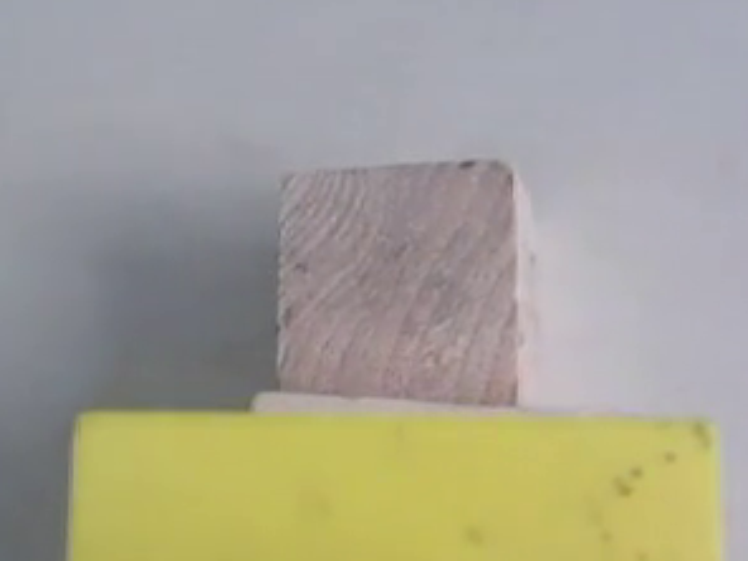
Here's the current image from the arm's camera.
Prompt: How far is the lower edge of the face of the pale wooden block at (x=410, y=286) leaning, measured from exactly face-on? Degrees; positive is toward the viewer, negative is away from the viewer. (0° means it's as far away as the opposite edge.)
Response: 8

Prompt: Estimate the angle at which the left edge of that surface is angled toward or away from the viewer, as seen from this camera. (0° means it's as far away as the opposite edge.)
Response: away from the viewer by 15 degrees

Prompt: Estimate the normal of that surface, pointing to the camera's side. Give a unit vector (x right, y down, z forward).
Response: (-0.29, -0.14, -0.95)

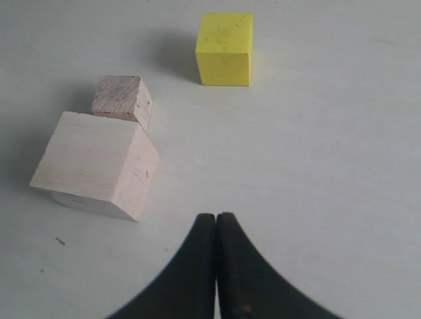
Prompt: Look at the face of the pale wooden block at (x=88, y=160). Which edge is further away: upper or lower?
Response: the upper edge

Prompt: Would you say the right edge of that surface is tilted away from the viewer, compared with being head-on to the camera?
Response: no

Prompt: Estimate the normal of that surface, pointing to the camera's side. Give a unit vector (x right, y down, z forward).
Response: (-0.10, -0.37, -0.92)

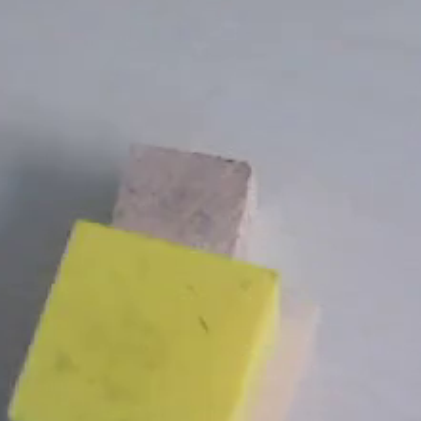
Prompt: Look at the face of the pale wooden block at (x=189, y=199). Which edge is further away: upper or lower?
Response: the upper edge

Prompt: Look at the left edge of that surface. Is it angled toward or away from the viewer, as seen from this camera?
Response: away from the viewer

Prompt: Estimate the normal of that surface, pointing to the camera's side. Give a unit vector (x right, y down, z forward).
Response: (-0.17, -0.27, -0.95)

